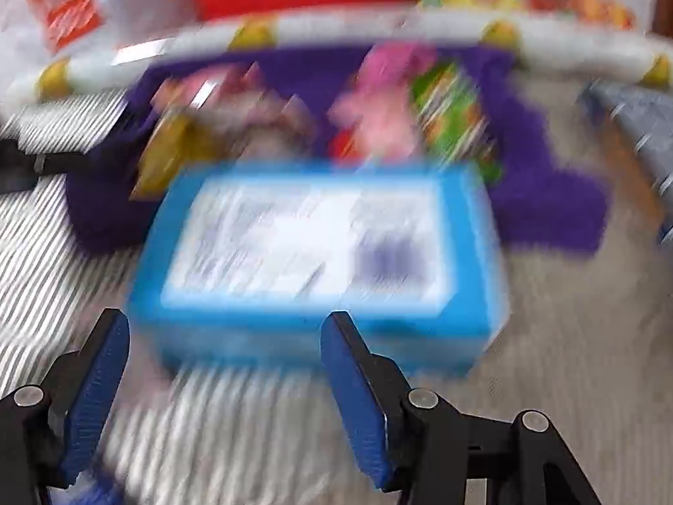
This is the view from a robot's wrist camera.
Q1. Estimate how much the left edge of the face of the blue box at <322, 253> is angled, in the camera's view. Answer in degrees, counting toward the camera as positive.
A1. -3

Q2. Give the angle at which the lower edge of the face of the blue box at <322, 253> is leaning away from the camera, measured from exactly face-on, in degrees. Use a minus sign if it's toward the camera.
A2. -35

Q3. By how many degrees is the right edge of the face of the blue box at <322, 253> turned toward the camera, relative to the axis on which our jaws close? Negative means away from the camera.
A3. 14

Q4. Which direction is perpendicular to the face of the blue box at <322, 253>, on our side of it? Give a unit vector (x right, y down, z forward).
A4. [-0.01, -0.58, -0.82]

